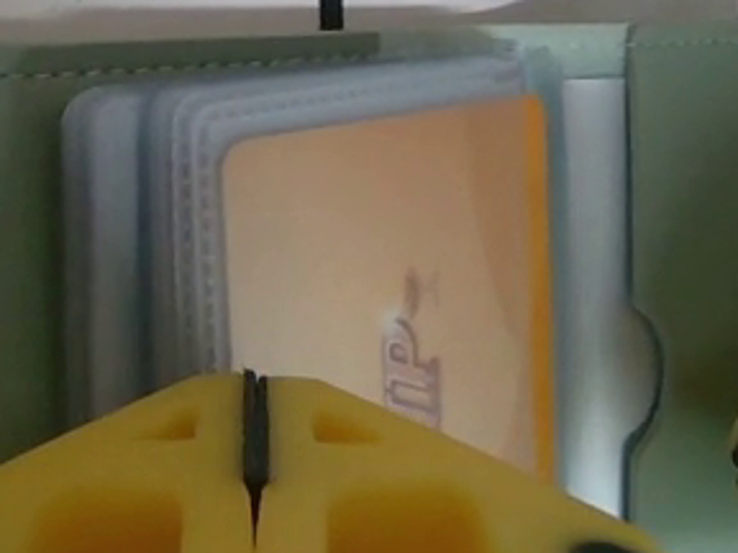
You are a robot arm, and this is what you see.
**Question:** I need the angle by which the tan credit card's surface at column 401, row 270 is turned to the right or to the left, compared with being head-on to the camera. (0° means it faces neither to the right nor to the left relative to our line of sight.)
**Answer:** To the right by 45 degrees

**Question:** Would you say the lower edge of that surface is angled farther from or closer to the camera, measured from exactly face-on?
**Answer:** Farther from the camera

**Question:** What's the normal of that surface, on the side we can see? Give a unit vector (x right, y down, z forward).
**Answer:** [0.67, 0.17, -0.72]

